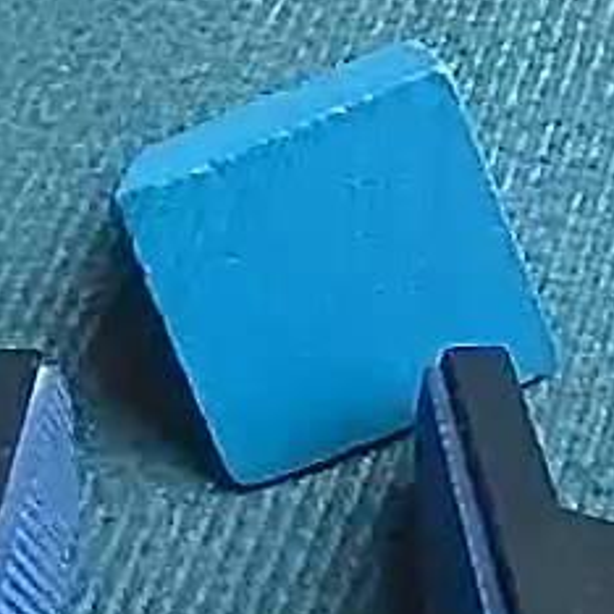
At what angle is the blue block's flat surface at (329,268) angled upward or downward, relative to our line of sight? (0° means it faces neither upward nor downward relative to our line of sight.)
13 deg down
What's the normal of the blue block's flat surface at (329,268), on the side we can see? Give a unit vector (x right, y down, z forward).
[-0.02, 0.25, -0.97]
